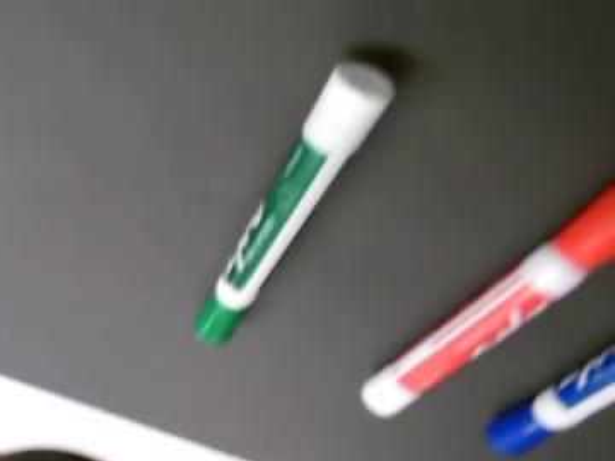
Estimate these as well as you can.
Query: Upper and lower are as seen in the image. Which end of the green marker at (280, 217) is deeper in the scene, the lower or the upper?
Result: Lower.
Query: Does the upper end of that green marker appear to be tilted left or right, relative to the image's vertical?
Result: Right.
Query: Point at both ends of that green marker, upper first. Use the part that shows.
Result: (373, 67) and (203, 341)
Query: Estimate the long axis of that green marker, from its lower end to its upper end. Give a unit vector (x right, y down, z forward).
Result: (0.43, -0.68, -0.59)
